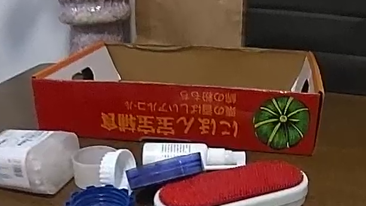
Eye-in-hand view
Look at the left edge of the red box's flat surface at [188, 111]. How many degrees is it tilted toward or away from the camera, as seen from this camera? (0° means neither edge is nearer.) away by 12°
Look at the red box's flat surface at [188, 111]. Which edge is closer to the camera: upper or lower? upper
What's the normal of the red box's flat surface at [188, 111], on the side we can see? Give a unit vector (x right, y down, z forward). (-0.21, 0.35, -0.91)
